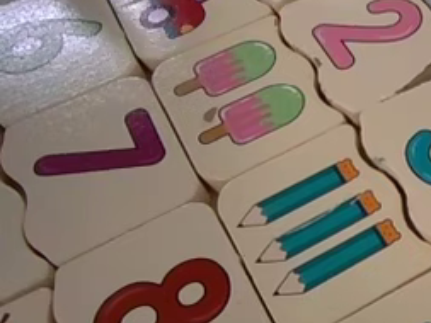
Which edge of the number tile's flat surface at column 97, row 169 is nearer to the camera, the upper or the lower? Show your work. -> Normal (right, down, forward): [-0.40, -0.58, -0.71]
Result: Lower.
